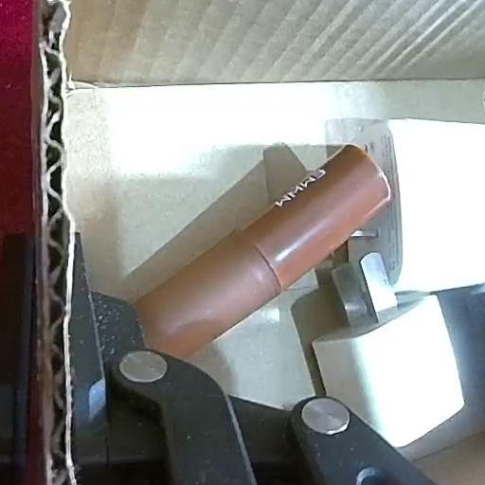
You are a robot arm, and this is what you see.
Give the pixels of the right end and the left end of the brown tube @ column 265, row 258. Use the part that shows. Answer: column 377, row 166 and column 146, row 341
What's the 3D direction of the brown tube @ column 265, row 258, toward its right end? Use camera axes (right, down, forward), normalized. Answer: [0.80, -0.58, 0.14]
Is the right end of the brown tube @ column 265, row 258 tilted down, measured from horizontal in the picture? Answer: No.
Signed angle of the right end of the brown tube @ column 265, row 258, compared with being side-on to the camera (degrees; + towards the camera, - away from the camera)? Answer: -10
